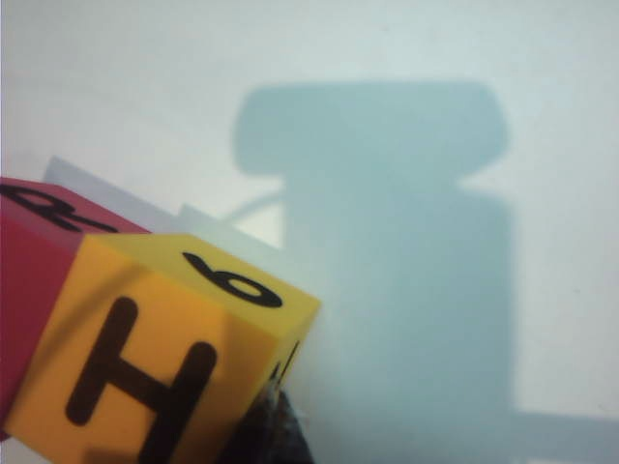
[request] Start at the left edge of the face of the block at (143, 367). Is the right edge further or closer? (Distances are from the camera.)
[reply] closer
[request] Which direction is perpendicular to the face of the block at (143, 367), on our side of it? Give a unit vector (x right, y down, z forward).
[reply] x=-0.17, y=-0.02, z=-0.99
